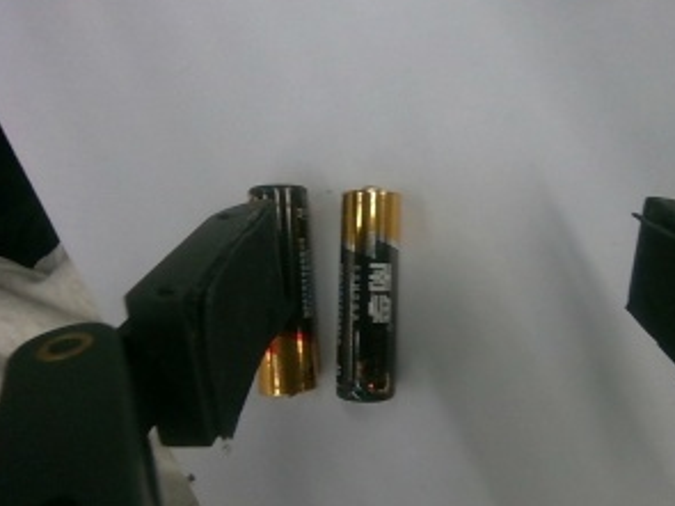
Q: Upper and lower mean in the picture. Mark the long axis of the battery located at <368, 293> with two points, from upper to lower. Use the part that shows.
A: <371, 188> and <366, 401>
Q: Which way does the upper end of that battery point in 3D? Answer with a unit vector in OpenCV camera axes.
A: (0.02, -1.00, -0.01)
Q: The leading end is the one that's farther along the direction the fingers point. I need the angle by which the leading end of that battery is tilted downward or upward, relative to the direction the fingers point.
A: Upward by 72 degrees.
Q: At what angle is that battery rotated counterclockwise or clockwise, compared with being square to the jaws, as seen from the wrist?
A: Clockwise by 1 degree.
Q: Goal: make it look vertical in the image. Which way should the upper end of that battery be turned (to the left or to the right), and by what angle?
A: Turn it to the left by 1 degree.
